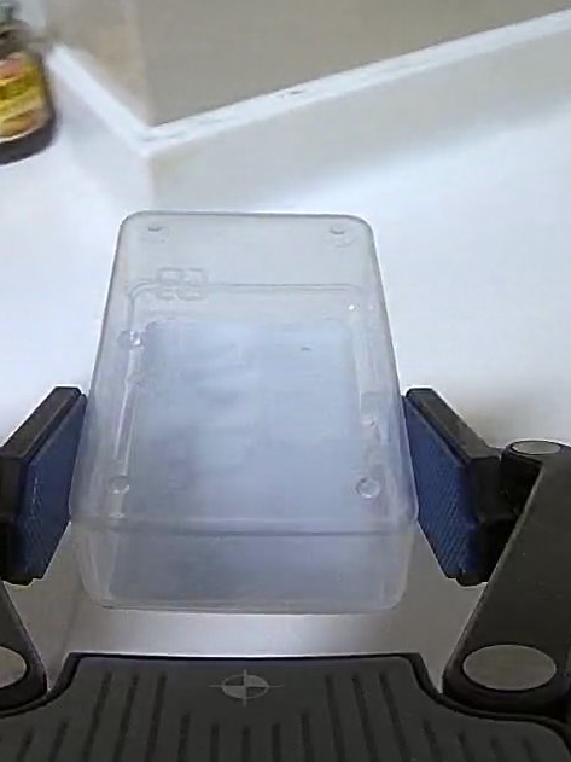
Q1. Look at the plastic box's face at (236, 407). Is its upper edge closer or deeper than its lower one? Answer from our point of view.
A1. Deeper.

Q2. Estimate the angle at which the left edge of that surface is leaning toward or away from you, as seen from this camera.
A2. 2 deg toward.

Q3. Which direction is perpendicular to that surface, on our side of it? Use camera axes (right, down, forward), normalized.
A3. x=0.06, y=-0.63, z=-0.77

